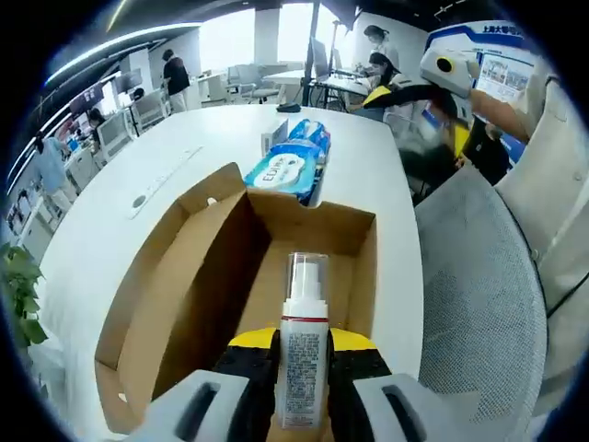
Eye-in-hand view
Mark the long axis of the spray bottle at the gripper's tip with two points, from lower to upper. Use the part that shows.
<297, 429> and <309, 253>
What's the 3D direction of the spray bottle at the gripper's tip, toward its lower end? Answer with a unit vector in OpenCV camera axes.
(-0.08, 0.89, -0.45)
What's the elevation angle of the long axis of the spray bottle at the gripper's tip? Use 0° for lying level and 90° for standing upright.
14°.
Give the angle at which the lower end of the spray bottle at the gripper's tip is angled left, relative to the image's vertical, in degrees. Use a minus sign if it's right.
4
